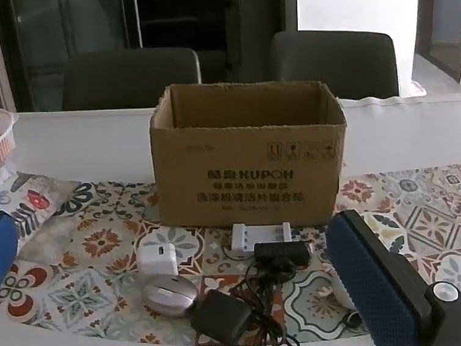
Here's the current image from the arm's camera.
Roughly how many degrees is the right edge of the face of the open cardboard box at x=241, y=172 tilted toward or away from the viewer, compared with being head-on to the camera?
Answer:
toward by 1 degree
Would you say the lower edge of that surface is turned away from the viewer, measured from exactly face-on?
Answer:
yes
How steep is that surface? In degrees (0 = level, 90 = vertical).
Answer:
89 degrees
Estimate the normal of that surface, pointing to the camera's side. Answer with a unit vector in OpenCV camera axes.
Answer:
(-0.04, 0.57, -0.82)
